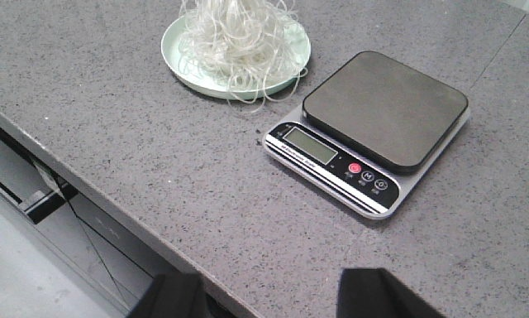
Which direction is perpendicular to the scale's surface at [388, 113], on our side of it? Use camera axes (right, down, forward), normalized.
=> x=0.05, y=-0.65, z=-0.76
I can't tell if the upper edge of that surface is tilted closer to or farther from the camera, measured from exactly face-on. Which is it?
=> farther
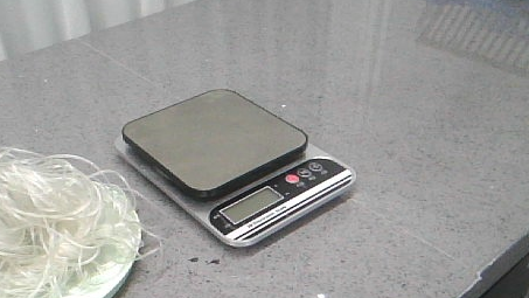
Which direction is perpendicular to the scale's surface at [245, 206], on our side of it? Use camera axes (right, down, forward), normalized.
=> x=0.08, y=-0.78, z=-0.61
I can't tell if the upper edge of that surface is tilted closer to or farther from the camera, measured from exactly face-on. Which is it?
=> farther
